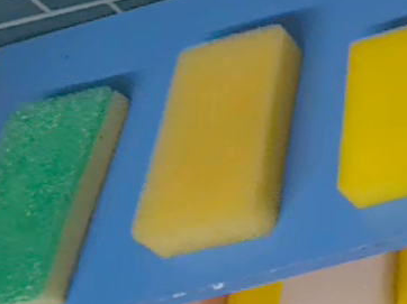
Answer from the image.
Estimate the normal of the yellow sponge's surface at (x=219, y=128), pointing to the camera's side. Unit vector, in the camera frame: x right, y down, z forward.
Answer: x=-0.55, y=-0.43, z=-0.71
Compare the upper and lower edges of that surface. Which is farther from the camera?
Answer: upper
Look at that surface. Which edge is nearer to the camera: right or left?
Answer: right
